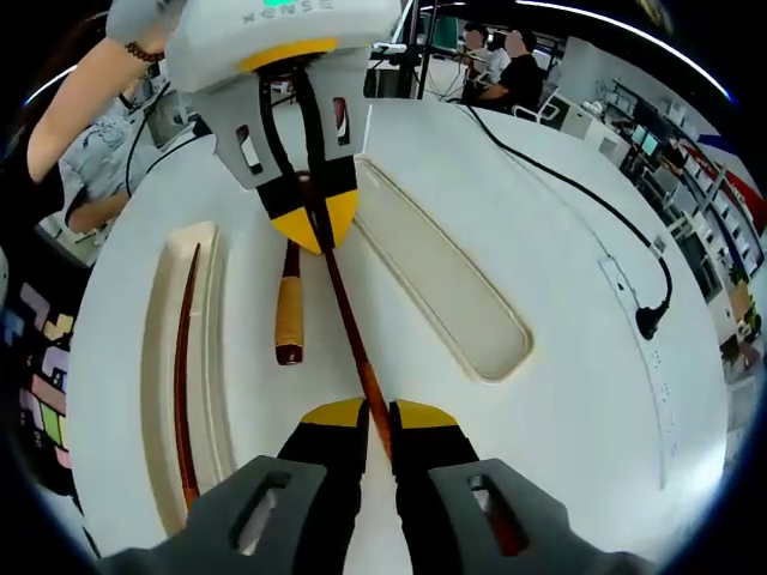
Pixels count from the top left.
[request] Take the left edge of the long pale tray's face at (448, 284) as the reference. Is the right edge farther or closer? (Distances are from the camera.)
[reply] farther
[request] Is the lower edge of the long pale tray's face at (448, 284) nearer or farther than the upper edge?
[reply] nearer
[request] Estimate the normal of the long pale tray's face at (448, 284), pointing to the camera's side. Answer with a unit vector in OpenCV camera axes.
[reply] x=0.08, y=-0.53, z=-0.84
